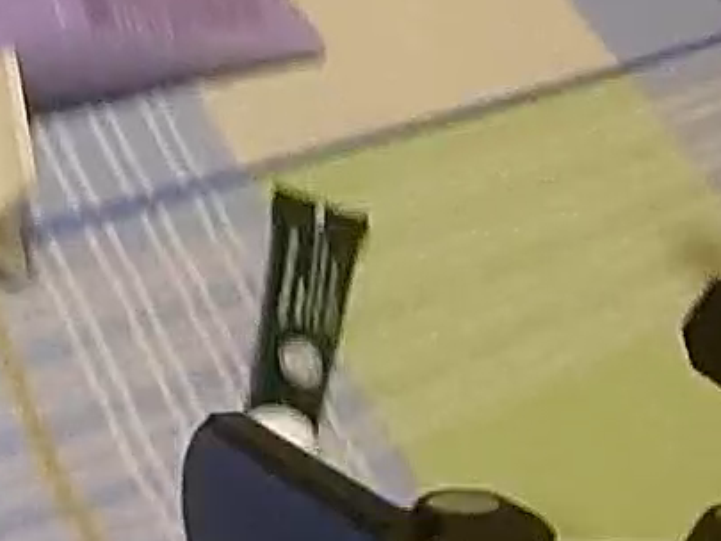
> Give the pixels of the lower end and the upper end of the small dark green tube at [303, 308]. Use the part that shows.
[280, 426] and [323, 189]
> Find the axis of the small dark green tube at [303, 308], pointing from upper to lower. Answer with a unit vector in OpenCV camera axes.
x=-0.08, y=0.67, z=-0.73
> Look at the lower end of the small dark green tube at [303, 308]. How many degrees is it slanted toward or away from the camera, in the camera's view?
46 degrees toward the camera.
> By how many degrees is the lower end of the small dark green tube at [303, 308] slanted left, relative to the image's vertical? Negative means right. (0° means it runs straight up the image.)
10
